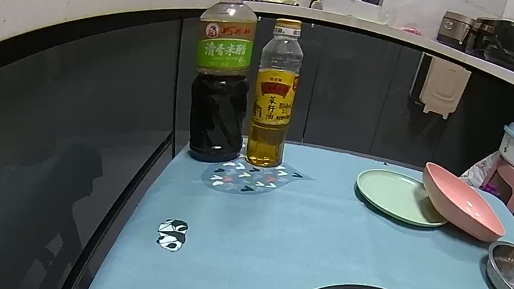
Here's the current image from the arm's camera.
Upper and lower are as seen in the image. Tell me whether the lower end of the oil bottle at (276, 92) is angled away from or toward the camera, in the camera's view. away
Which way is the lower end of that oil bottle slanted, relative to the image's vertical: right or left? left
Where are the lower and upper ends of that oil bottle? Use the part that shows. (262, 167) and (291, 19)
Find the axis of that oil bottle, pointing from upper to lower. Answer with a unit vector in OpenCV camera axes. (-0.12, 0.93, 0.34)
